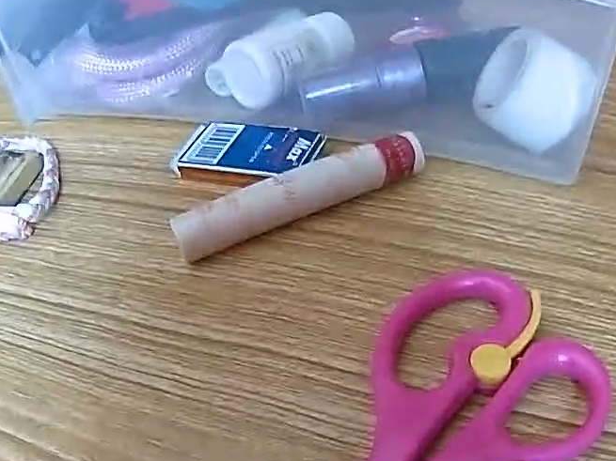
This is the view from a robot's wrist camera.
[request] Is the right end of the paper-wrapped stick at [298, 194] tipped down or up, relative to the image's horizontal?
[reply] Up
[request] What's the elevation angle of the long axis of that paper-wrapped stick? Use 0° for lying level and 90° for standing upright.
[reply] 3 degrees
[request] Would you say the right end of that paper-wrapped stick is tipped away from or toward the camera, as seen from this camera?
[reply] Away
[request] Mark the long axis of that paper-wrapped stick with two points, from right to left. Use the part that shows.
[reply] [421, 147] and [178, 246]
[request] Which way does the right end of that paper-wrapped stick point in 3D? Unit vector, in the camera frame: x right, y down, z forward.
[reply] x=0.91, y=-0.38, z=0.15
